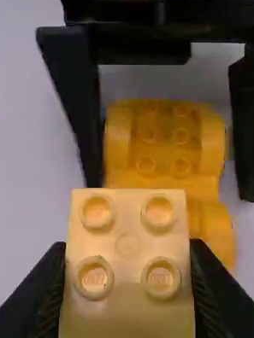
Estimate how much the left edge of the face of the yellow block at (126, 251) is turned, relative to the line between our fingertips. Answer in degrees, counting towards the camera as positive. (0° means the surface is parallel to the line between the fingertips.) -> 2
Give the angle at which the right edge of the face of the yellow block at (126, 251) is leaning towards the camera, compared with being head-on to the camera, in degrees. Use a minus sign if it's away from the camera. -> 0
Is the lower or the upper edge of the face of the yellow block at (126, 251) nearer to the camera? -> lower
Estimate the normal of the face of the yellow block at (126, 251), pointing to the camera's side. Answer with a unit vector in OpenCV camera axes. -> [0.00, -0.39, -0.92]
